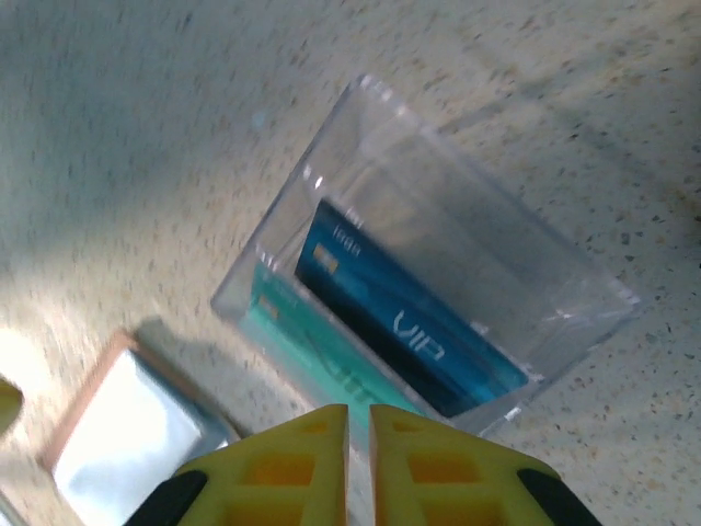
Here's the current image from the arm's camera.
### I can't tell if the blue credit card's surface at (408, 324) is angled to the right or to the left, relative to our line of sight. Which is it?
Left.

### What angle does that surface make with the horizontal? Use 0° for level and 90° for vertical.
32°.

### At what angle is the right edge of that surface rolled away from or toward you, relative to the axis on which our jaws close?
34° toward.

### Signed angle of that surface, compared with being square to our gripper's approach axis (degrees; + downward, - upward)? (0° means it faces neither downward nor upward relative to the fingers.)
6

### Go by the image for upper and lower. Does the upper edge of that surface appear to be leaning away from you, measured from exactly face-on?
No.

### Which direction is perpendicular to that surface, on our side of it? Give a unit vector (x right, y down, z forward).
[-0.56, 0.45, -0.70]

